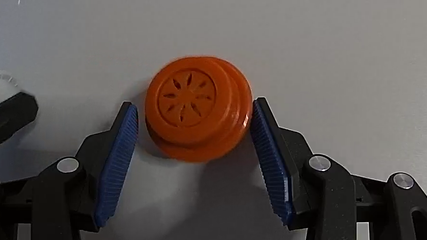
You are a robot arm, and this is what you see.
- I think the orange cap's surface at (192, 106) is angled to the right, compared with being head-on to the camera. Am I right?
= No
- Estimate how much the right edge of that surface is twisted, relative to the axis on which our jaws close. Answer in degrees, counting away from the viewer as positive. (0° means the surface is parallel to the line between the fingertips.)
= -17
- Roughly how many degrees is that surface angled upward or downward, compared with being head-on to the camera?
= 17° up
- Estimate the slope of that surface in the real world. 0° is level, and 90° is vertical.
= 2°
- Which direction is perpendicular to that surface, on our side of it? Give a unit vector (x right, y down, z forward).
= (-0.23, -0.24, -0.94)
